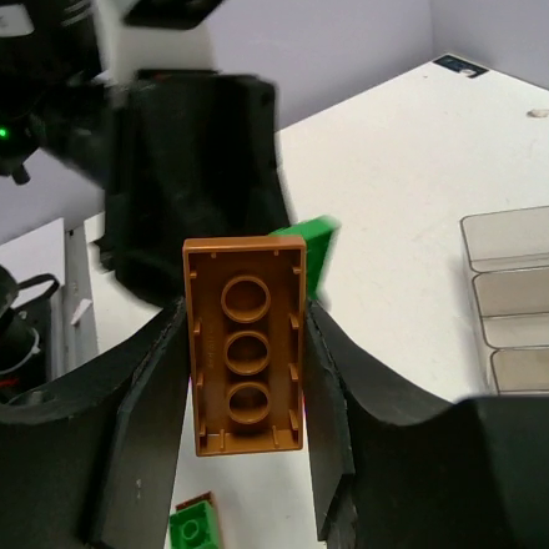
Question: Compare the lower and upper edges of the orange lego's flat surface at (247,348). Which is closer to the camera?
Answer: The upper edge

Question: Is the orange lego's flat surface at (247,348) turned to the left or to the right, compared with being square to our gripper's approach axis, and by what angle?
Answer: 4° to the right

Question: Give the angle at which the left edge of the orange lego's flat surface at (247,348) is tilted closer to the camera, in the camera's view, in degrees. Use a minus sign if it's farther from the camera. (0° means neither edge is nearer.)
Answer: 1

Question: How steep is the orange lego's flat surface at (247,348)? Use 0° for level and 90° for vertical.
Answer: 66°

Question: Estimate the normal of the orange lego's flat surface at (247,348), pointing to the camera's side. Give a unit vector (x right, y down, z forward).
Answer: (0.06, 0.30, -0.95)

